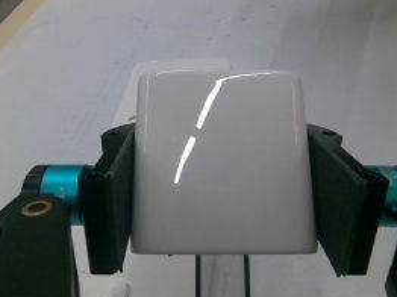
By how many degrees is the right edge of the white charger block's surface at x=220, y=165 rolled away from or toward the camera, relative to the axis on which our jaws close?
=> toward the camera by 2°
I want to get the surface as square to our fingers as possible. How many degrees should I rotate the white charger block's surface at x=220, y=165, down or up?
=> turn it down by 31°
